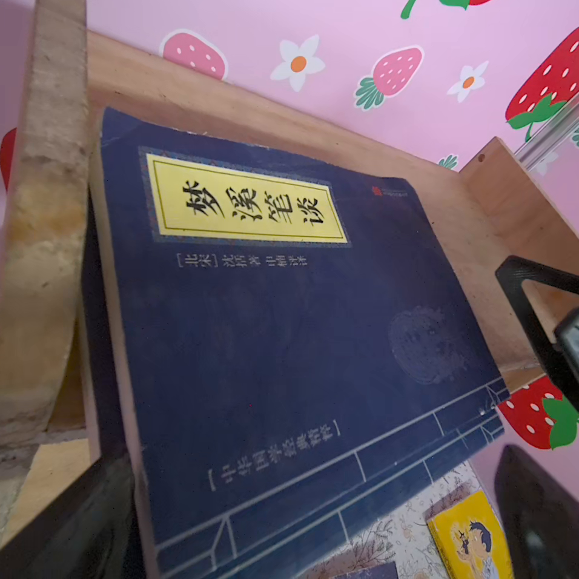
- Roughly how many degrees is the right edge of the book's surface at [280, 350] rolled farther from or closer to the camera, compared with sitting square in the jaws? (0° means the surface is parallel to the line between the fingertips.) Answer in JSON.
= {"direction": "farther", "degrees": 38}
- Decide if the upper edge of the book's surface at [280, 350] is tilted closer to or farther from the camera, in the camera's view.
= farther
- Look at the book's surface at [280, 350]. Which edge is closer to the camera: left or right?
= left
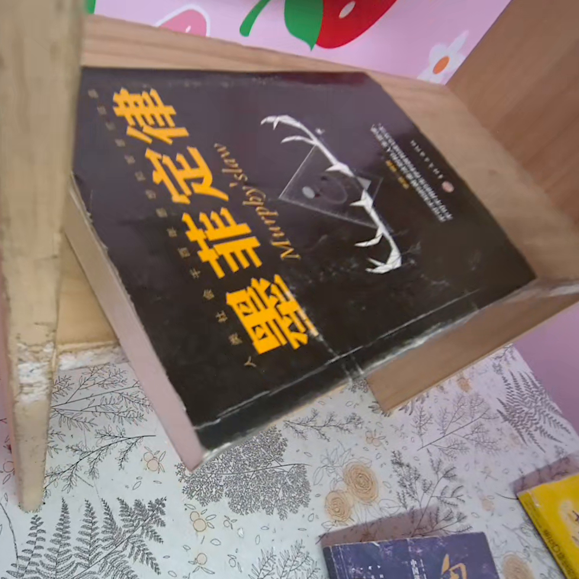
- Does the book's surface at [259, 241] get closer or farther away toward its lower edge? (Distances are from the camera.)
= closer
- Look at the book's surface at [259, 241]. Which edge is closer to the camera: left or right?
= left
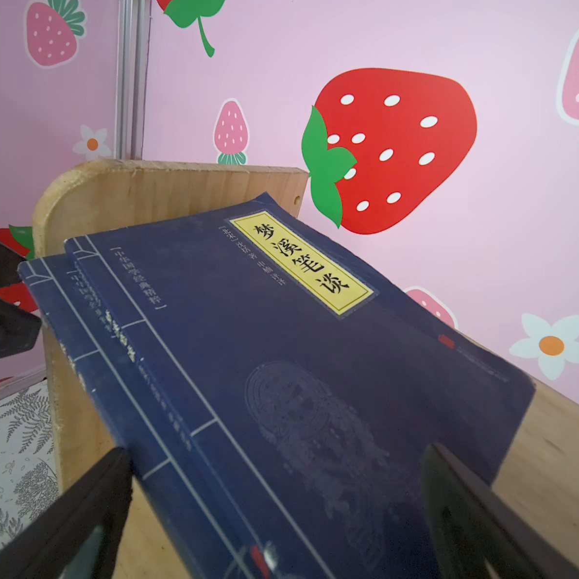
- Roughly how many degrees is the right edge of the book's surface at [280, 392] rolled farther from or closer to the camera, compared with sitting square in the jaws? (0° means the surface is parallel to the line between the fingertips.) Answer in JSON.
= {"direction": "farther", "degrees": 12}
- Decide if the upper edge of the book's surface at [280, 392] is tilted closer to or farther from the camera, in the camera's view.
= farther
